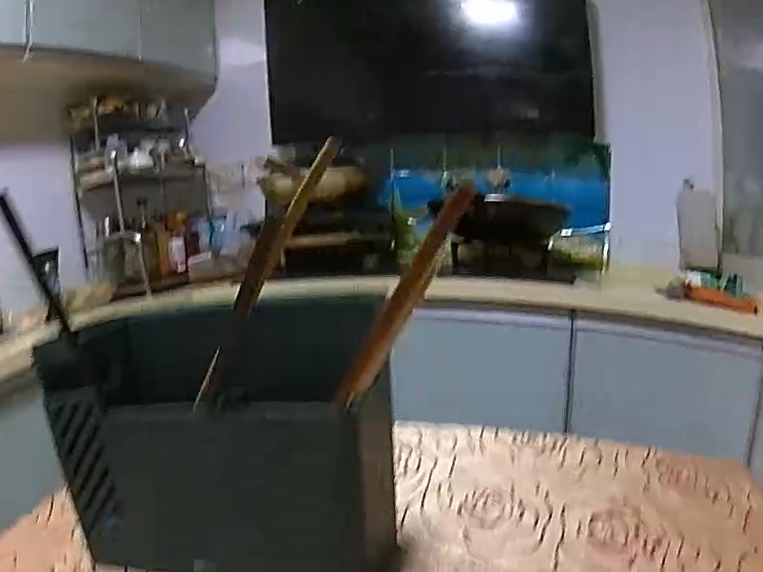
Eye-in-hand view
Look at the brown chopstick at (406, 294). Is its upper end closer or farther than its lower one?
closer
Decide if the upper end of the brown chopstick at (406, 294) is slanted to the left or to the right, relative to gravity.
to the right
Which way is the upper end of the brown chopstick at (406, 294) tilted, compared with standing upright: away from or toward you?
toward me
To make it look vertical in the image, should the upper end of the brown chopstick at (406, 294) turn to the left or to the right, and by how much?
turn it 29° to the left
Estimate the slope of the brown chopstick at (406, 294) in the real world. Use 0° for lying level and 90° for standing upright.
51°
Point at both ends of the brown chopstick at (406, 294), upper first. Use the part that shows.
(470, 183) and (345, 408)
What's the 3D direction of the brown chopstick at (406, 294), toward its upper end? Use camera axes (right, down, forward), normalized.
(0.36, -0.75, -0.56)
